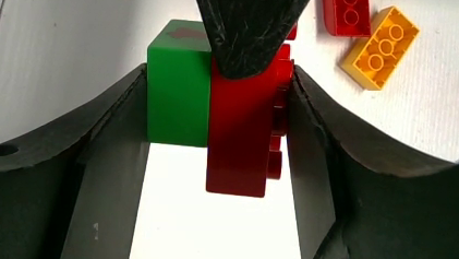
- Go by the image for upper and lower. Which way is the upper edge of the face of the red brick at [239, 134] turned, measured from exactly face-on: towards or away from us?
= towards us
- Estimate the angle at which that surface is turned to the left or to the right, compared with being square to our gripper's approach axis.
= 4 degrees to the left
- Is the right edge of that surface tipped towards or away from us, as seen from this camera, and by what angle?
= 3 degrees towards us
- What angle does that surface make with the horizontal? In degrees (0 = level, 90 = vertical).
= 31 degrees
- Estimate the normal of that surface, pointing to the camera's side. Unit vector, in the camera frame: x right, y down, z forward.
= [-0.07, 0.49, -0.87]
